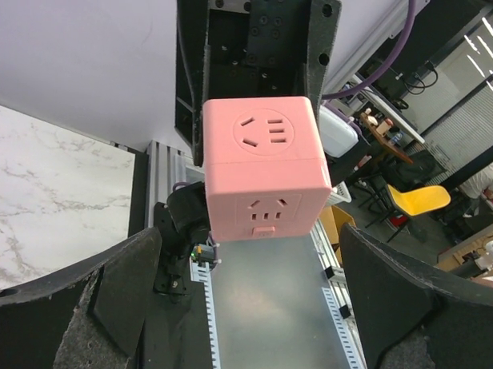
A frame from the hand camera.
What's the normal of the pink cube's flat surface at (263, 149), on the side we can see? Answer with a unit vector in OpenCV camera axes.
[0.03, -0.50, -0.86]

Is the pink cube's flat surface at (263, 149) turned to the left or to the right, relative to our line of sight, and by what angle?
to the right by 5 degrees

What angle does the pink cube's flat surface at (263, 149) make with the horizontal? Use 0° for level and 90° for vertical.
39 degrees

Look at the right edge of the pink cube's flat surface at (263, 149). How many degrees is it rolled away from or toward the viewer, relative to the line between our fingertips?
away from the viewer by 3 degrees

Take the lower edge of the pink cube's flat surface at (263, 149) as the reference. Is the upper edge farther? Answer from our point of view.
yes

